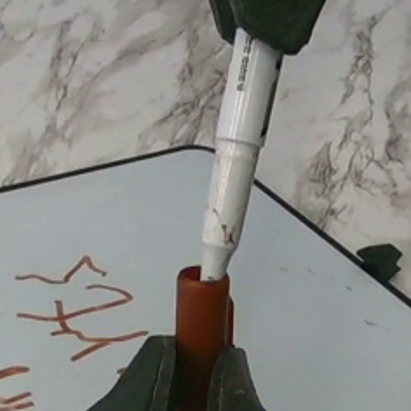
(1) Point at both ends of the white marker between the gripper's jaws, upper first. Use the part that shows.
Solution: (x=260, y=34) and (x=210, y=281)
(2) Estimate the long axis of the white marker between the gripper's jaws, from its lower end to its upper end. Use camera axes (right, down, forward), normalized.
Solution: [0.19, -0.97, -0.17]
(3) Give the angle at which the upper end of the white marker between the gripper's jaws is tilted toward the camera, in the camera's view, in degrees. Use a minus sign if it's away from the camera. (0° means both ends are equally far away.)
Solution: 6
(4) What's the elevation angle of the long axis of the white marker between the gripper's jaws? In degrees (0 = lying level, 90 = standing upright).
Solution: 40 deg
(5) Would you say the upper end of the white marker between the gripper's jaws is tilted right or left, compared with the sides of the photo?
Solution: right
